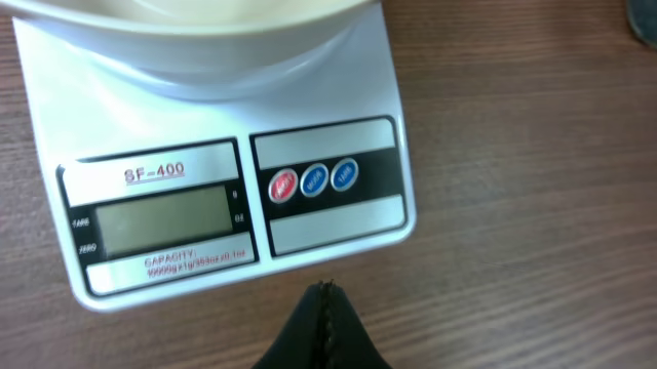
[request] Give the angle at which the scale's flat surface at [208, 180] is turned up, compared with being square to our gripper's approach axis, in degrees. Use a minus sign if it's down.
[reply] 24
